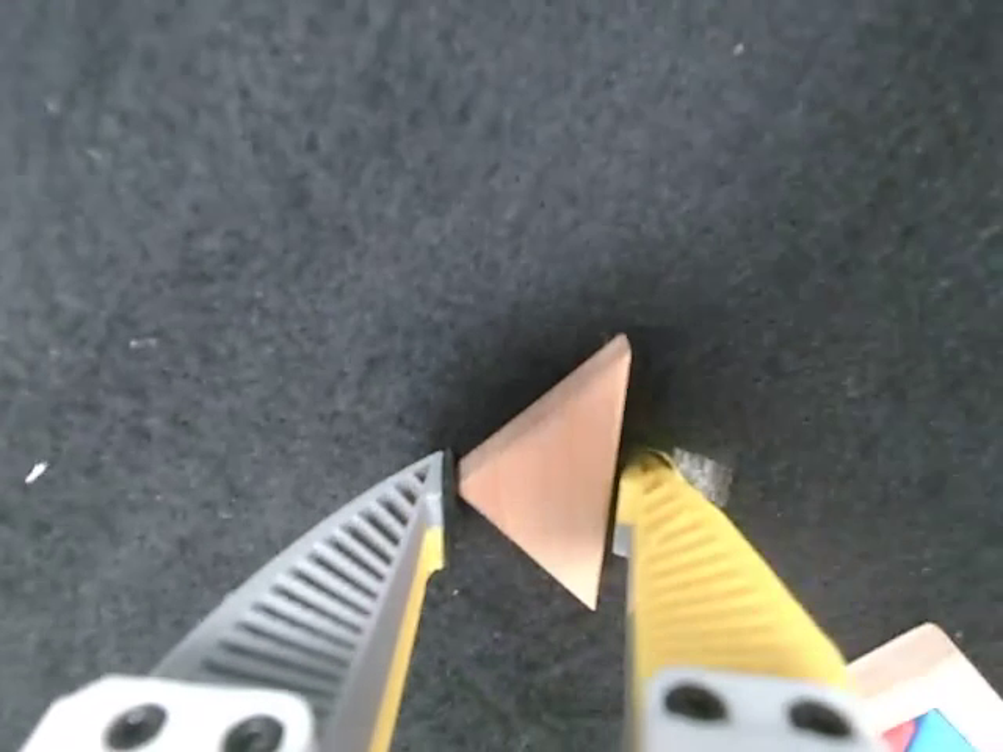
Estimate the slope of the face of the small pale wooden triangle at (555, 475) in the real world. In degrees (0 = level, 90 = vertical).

5°

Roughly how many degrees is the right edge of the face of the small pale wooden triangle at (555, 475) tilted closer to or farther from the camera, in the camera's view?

0°

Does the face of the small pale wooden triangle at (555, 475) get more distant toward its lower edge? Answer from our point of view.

yes

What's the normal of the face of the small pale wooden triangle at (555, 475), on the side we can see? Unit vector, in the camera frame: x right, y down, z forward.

[-0.06, 0.44, -0.90]

